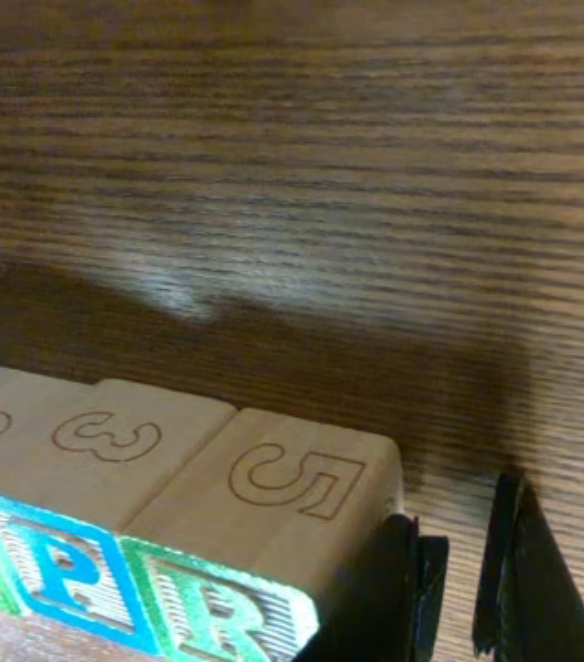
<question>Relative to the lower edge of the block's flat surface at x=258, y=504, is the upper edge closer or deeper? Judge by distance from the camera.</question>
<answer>Deeper.</answer>
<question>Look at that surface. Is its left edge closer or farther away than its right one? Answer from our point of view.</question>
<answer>Farther away.</answer>
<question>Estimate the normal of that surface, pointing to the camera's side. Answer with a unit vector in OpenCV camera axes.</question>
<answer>x=-0.12, y=-0.85, z=-0.52</answer>
